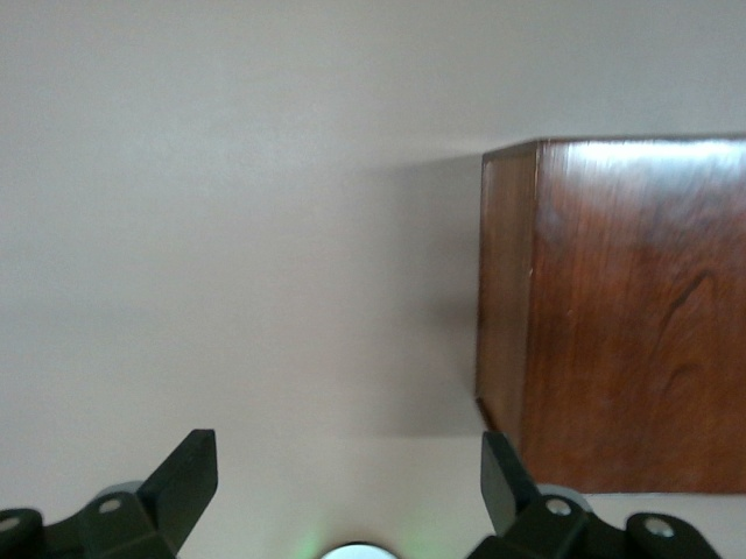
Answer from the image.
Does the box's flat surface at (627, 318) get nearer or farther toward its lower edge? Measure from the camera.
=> Farther
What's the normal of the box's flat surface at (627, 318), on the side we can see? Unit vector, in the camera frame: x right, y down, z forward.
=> (-0.02, 0.20, -0.98)
